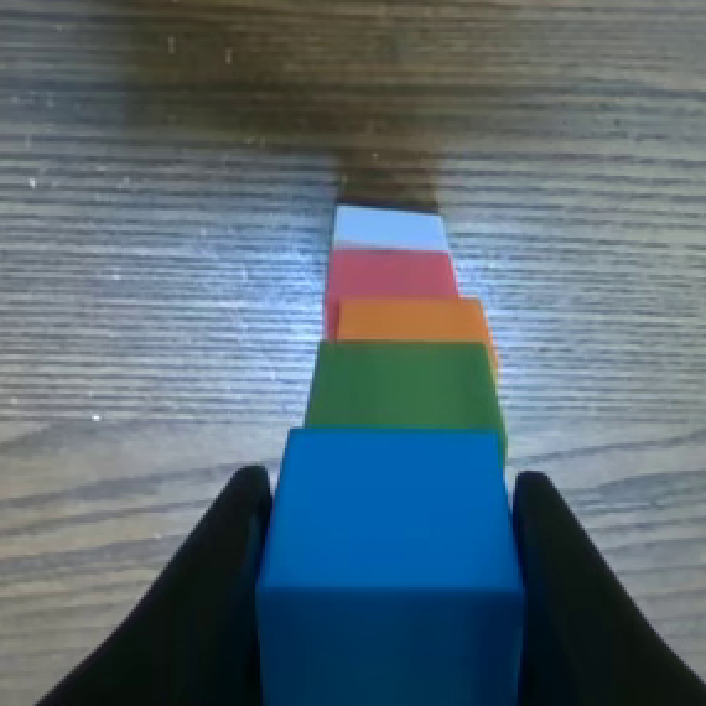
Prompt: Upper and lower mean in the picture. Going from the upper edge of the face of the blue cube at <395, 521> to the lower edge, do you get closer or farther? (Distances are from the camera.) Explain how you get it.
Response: Normal (right, down, forward): [-0.01, -0.81, -0.59]
Result: closer

